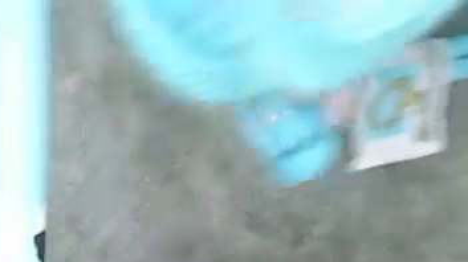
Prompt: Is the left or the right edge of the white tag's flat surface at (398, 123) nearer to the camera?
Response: The left edge.

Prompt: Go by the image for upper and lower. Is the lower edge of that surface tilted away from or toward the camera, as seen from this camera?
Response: Away from the camera.

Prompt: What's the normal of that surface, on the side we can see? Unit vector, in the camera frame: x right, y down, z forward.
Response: x=0.20, y=0.18, z=-0.96

